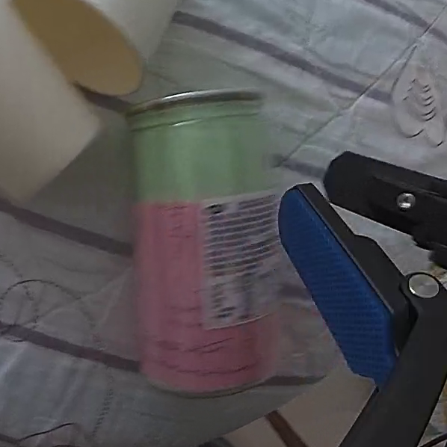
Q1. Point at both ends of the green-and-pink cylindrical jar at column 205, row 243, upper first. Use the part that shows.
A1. column 196, row 91 and column 206, row 394

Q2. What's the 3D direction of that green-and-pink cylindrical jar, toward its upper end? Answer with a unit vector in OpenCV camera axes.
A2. [-0.06, -1.00, -0.07]

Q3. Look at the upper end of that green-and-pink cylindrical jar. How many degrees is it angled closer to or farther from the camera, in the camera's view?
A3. 7 deg closer to the camera

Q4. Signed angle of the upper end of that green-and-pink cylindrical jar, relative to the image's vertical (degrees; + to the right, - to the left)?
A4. -2

